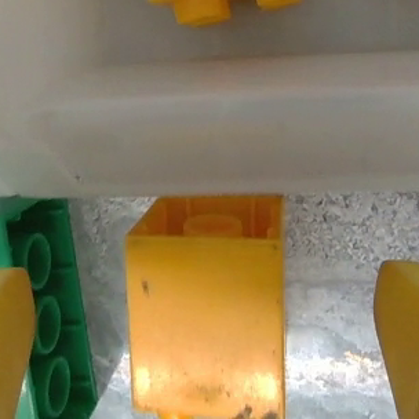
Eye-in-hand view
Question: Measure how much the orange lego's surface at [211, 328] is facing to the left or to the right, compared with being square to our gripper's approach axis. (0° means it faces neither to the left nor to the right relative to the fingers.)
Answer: 10° left.

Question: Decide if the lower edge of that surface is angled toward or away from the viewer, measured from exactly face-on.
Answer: Away.

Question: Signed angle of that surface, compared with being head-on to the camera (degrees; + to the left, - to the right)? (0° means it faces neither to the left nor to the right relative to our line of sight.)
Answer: 10

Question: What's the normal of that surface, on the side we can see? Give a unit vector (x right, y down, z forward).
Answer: (-0.15, 0.30, -0.94)

